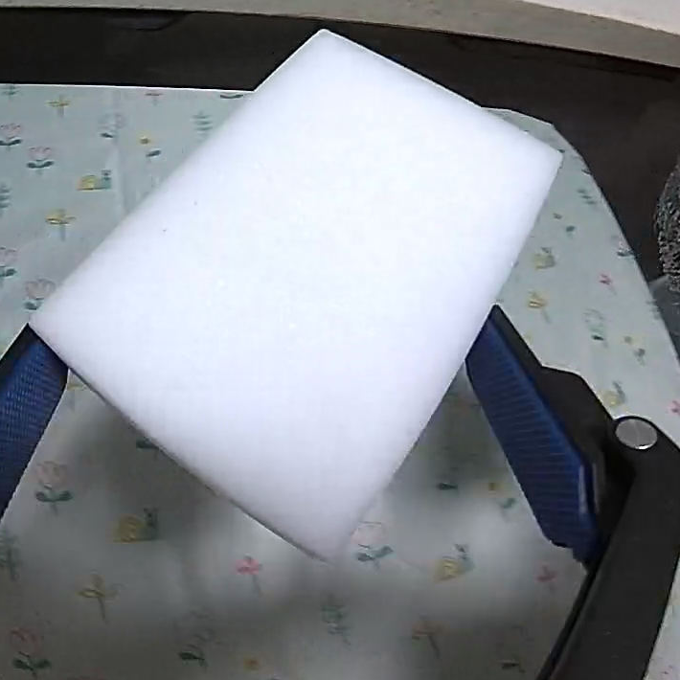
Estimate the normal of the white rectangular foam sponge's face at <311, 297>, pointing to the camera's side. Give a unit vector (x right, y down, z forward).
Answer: x=0.12, y=-0.32, z=-0.94
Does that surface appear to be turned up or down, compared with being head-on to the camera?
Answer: Up.
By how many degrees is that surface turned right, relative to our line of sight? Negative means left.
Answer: 5
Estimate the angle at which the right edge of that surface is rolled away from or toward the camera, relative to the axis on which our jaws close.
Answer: 1° toward the camera.
